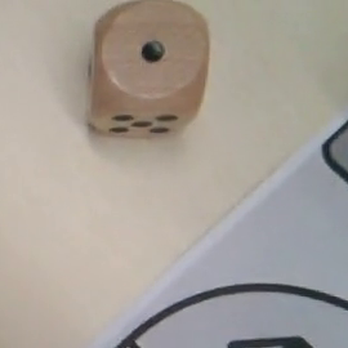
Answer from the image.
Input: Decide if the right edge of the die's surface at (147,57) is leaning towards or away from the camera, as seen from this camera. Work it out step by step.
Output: Normal (right, down, forward): x=0.20, y=-0.24, z=-0.95
Result: away from the camera
